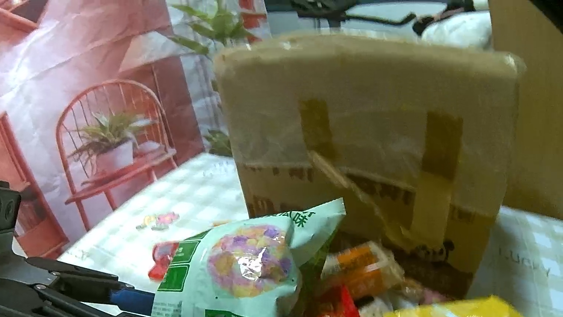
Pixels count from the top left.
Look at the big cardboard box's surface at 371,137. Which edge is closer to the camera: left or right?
right
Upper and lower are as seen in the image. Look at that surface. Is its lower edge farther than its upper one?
yes
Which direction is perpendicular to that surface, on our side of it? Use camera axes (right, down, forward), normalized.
x=-0.55, y=0.39, z=-0.74
